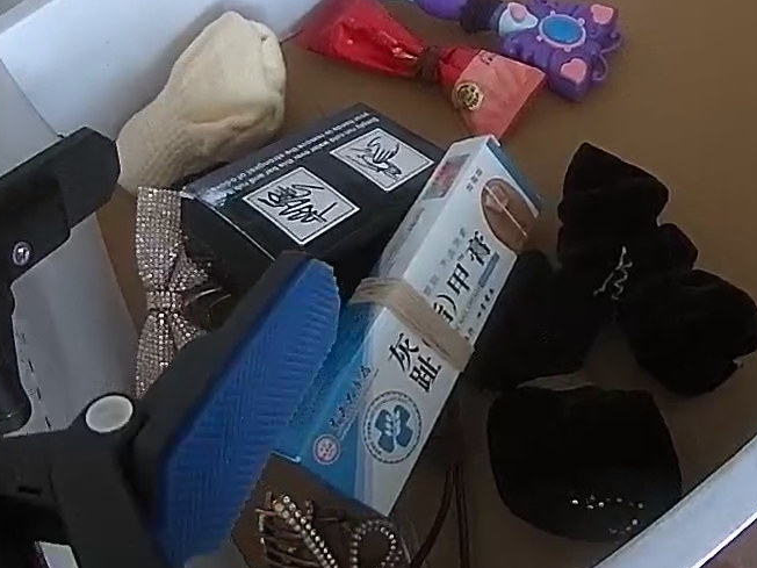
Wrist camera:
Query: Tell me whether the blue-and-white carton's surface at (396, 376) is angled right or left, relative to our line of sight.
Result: right
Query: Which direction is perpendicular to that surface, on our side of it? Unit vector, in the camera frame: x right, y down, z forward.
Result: [0.64, -0.06, -0.76]
